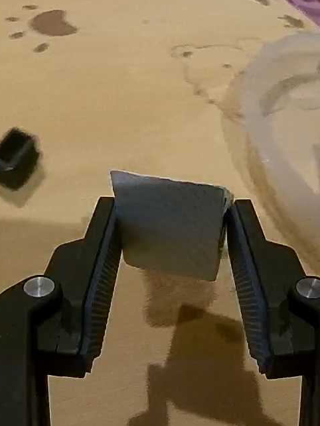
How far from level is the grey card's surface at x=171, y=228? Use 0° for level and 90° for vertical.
72 deg.
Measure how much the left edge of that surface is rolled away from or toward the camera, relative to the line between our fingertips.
7 deg away from the camera.
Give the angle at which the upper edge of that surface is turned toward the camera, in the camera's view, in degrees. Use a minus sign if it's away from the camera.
41
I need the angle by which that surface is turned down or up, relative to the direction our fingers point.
8 deg down.
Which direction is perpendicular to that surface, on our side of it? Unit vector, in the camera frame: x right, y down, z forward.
(-0.13, 0.62, -0.77)
